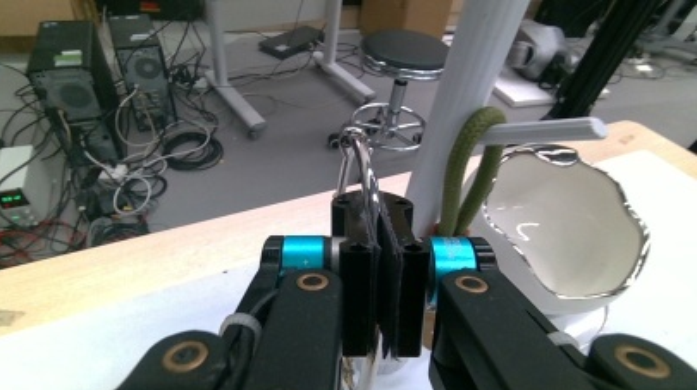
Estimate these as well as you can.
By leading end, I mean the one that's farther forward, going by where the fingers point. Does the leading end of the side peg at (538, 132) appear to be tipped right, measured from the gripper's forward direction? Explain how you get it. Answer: Ends: left (479, 136); right (606, 127)
Axis, right to left (right, down, forward): x=-0.51, y=-0.08, z=0.86
Fingers: x=-0.04, y=-0.27, z=0.96
Result: No
